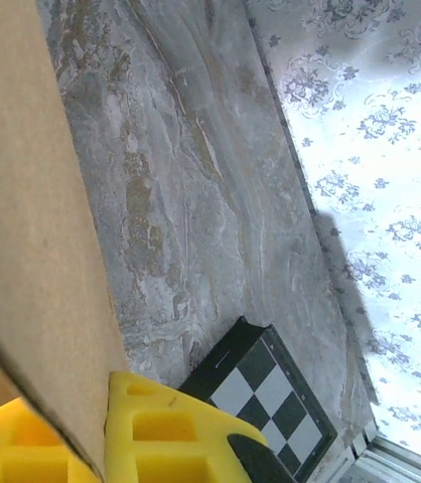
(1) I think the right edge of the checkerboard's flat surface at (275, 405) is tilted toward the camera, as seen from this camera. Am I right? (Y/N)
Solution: N
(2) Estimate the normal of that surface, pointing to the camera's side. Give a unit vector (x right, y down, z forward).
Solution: x=0.64, y=0.05, z=-0.76
